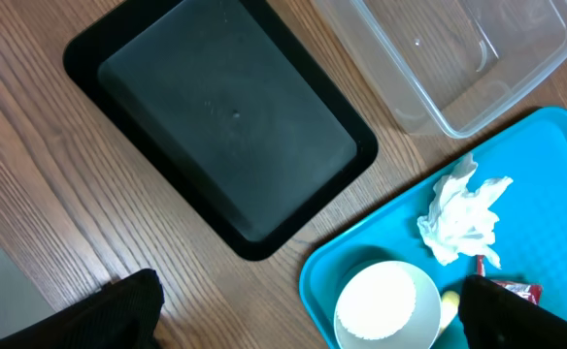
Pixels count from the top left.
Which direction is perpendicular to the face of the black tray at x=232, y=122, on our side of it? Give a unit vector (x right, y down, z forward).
[0.07, 0.02, -1.00]
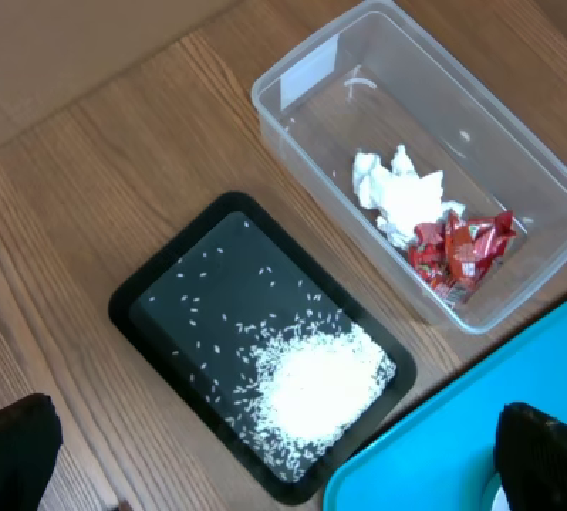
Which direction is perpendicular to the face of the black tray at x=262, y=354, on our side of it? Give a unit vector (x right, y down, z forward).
[0.04, -0.22, -0.98]
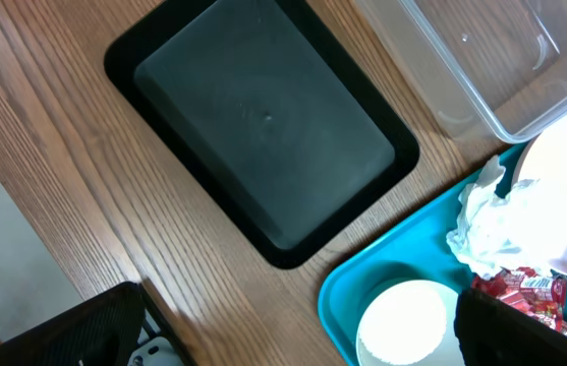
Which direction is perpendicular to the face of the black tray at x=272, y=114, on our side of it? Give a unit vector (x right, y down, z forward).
[0.01, 0.03, -1.00]
